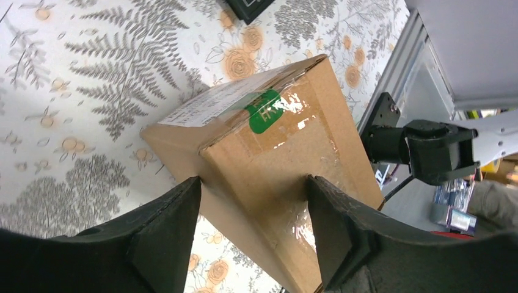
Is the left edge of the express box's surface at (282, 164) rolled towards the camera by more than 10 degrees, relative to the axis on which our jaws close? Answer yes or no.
Yes
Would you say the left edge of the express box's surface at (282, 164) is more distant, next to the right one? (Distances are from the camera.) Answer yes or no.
No
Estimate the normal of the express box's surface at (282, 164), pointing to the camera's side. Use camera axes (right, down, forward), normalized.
[0.53, 0.05, -0.85]
